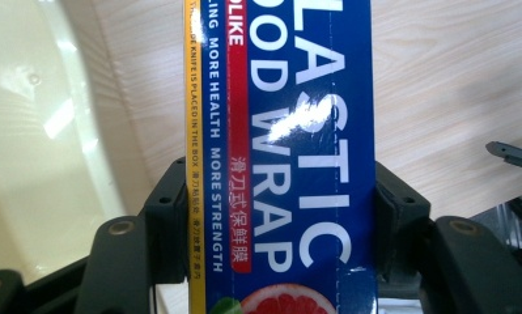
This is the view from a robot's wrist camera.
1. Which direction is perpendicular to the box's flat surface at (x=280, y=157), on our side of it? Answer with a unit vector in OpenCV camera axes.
(0.13, -0.06, -0.99)
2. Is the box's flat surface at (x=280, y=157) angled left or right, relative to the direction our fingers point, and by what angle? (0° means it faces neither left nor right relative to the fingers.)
4° right
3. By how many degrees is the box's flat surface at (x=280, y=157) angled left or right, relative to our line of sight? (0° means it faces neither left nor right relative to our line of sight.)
11° right
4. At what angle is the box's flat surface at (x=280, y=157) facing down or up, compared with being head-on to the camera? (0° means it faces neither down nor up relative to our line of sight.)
3° up
